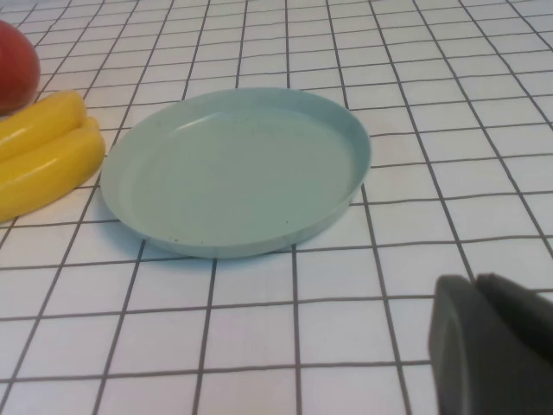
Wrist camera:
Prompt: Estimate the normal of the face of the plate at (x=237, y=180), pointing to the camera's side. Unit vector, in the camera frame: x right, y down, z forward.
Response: x=-0.10, y=-0.76, z=-0.64

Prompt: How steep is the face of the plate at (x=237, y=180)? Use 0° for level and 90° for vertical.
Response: 1 deg

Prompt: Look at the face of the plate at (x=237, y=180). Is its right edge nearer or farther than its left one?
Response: Nearer

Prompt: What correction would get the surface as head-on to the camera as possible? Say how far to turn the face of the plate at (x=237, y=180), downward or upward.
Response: Turn it downward by 53 deg

